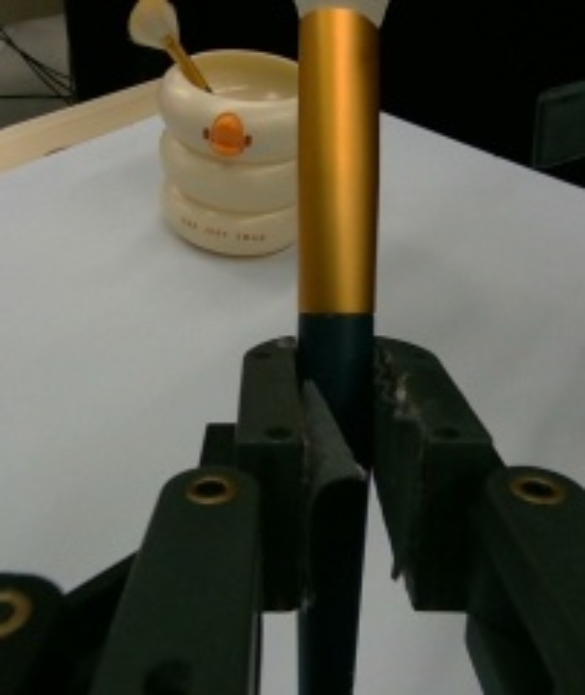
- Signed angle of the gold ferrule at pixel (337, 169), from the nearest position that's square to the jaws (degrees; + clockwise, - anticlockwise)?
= 1
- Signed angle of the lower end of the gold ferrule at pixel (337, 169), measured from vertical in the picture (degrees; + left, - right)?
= 1
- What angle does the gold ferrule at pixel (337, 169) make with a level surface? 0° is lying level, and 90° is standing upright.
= 48°
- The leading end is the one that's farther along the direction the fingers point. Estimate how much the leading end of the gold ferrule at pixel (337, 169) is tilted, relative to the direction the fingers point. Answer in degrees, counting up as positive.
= 75
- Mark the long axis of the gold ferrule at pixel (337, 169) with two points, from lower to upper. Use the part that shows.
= (335, 311) and (339, 9)
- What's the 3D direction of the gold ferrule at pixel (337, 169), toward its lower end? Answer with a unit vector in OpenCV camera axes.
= x=-0.01, y=1.00, z=0.04
